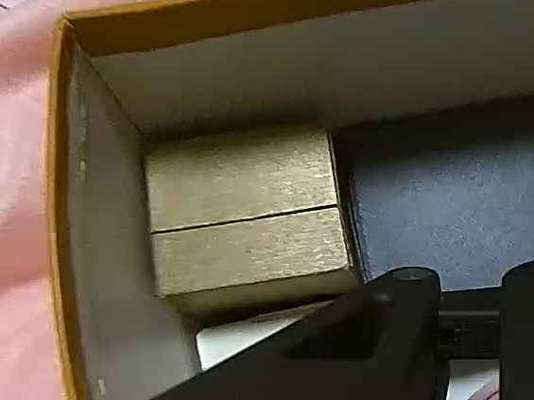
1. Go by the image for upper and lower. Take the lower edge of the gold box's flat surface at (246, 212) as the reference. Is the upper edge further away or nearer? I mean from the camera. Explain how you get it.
Normal (right, down, forward): (-0.19, -0.27, -0.95)
Result: Further away
